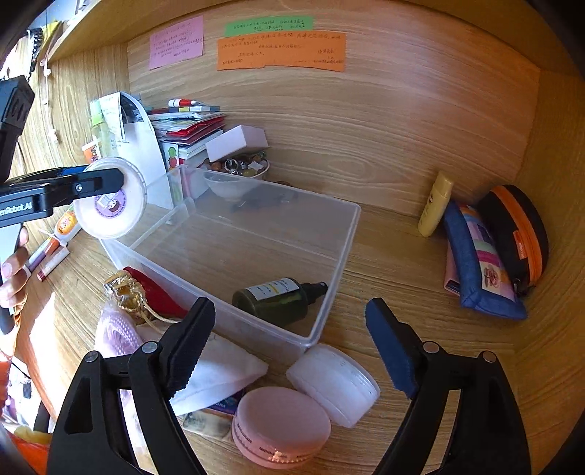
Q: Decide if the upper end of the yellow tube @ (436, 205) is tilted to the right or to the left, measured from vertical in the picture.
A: right
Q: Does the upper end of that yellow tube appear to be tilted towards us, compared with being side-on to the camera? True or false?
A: true
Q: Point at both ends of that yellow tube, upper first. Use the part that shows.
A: (447, 174) and (422, 236)
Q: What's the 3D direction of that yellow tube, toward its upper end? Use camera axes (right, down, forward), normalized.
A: (0.04, -0.76, -0.64)
